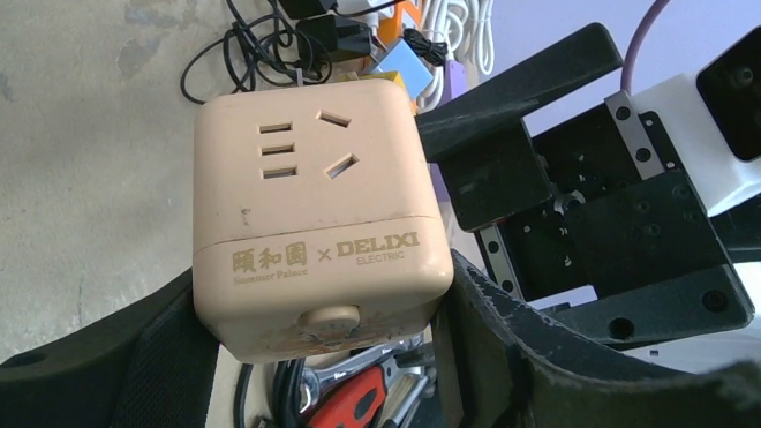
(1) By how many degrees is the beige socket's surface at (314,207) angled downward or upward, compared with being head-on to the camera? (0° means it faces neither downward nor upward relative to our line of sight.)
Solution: up by 26°
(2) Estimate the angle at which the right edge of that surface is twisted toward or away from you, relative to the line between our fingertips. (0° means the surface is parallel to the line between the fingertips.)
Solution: away by 2°
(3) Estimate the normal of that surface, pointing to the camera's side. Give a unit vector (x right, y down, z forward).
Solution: [0.08, -0.42, -0.91]
